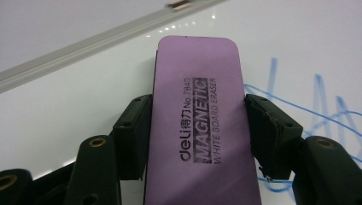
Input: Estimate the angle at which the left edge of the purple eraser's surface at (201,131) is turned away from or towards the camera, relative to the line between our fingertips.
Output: 3 degrees towards the camera
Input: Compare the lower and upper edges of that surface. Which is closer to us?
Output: the lower edge
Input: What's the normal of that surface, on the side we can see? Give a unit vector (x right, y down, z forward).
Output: [0.05, -0.41, -0.91]
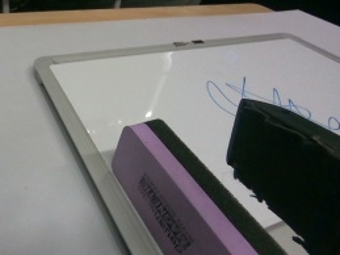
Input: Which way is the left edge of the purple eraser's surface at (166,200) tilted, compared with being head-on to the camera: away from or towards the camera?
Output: away from the camera
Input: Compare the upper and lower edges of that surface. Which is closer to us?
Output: the upper edge
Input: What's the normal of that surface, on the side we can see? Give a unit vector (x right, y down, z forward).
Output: [-0.73, 0.18, -0.66]
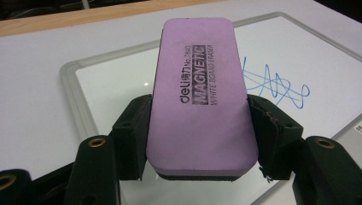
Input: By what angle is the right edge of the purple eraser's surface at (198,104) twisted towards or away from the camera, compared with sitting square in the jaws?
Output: 0 degrees
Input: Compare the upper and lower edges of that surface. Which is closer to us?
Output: the lower edge
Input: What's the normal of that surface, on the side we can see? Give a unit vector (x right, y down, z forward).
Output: [0.00, -0.51, -0.86]
